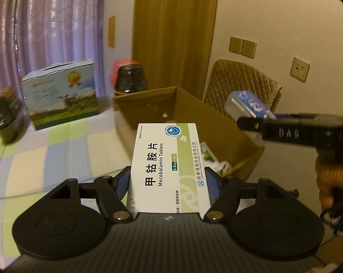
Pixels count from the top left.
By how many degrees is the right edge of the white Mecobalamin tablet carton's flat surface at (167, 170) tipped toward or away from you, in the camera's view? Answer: 0°
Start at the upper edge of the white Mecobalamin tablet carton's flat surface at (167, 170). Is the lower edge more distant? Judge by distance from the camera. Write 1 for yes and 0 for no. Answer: 0
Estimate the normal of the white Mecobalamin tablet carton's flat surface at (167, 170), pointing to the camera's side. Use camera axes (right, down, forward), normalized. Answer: [0.02, -0.69, -0.72]
